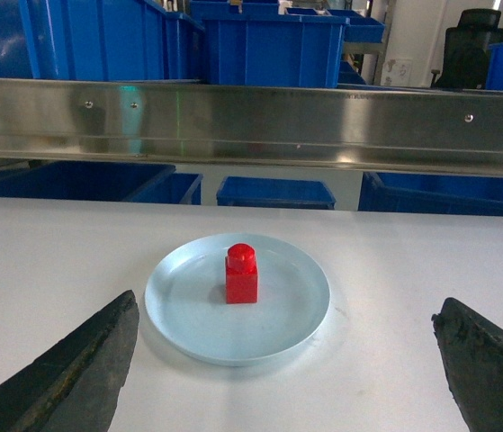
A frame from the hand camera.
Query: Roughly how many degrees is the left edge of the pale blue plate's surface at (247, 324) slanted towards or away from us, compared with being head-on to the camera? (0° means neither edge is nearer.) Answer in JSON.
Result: {"direction": "none", "degrees": 0}
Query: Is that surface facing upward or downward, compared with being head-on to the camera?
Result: Up
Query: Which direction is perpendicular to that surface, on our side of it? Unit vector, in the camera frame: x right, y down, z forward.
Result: x=0.01, y=-0.84, z=-0.54
